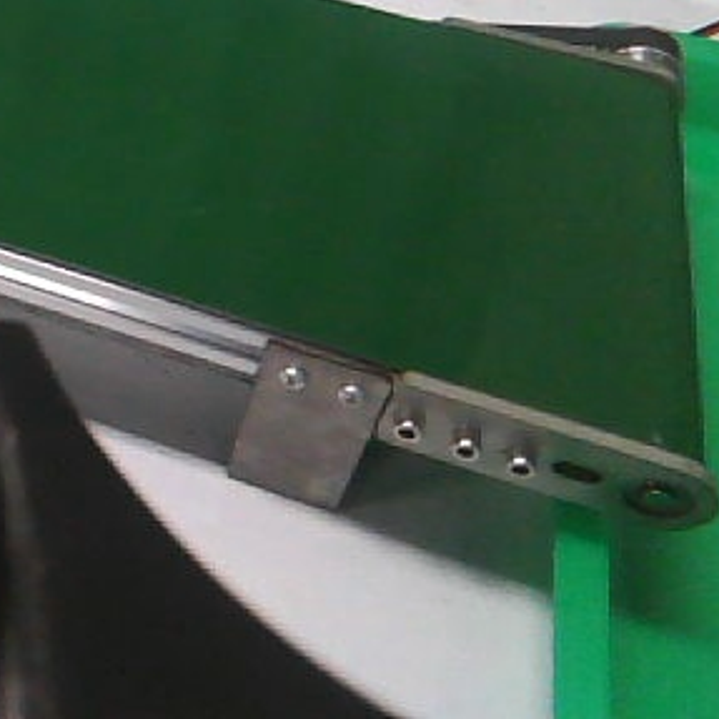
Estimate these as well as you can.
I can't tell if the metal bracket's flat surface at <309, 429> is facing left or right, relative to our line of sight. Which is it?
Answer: Left
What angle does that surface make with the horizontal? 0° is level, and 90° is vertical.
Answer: 89°
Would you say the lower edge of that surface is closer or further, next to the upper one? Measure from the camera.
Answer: Further
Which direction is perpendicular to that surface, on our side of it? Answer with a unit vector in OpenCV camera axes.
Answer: x=-0.14, y=0.78, z=-0.61
